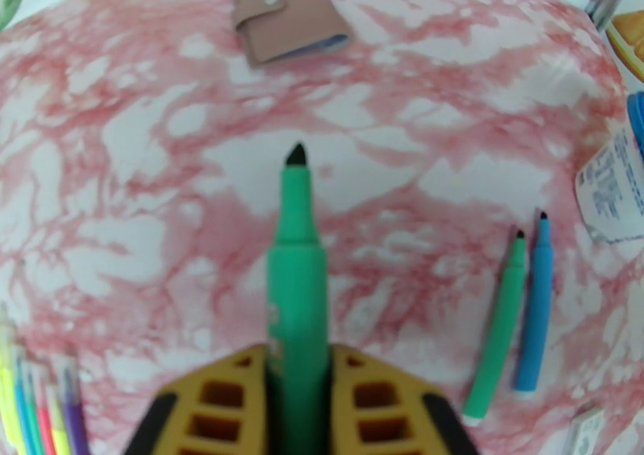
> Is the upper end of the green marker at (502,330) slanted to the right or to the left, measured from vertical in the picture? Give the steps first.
Ends: upper (521,231); lower (469,425)
Result: Right.
